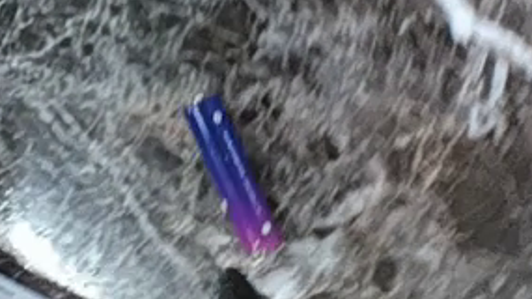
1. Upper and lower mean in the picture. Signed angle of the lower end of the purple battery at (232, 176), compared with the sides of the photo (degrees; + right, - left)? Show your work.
Ends: lower (265, 253); upper (198, 99)
Result: 23
